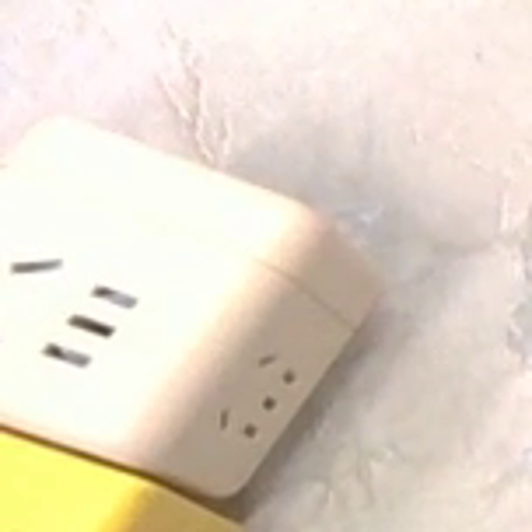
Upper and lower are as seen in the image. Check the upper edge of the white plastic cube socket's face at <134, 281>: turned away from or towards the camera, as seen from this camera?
away
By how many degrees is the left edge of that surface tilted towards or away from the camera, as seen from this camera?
19° away
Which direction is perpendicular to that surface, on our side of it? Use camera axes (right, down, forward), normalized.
x=-0.27, y=-0.26, z=-0.92
